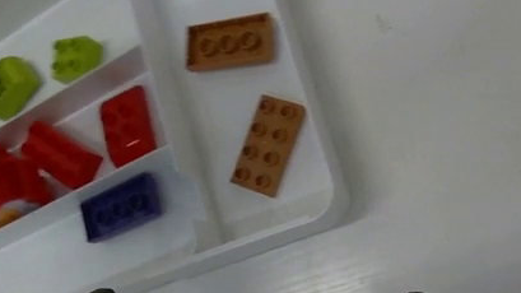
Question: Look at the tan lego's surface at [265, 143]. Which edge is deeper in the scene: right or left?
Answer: left

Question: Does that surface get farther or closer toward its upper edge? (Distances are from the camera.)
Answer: farther

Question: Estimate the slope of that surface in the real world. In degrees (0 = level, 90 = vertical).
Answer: 2 degrees

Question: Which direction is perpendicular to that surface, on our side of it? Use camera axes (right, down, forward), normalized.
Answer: [-0.42, -0.25, -0.87]

